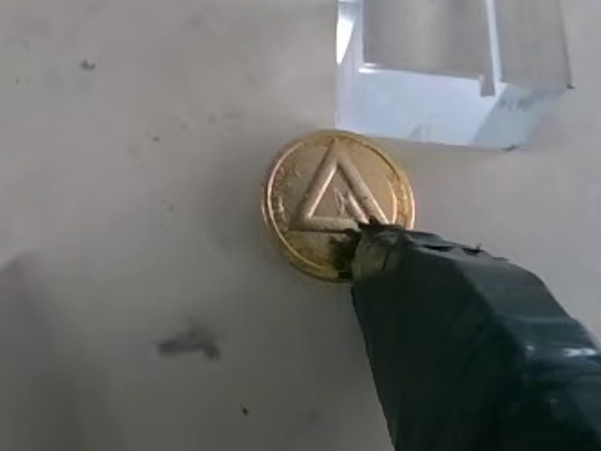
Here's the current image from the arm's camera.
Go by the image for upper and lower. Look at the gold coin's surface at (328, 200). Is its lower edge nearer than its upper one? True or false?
True.
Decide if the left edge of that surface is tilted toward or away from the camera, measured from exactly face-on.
Toward.
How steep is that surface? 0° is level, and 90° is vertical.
2°.
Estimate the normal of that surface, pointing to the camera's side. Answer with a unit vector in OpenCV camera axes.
x=0.19, y=-0.38, z=-0.90
